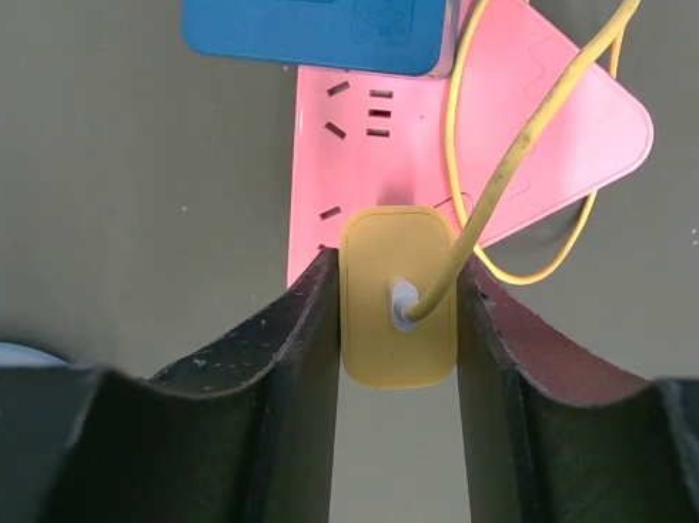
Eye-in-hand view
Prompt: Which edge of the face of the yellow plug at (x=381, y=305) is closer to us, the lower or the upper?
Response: Upper.

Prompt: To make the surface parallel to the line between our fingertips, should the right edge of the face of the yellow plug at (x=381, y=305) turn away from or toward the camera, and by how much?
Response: Turn it toward the camera by 4 degrees.

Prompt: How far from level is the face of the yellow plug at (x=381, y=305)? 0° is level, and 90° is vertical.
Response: 11 degrees.

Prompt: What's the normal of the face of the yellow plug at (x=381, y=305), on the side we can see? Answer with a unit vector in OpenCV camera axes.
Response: (-0.03, 0.13, -0.99)

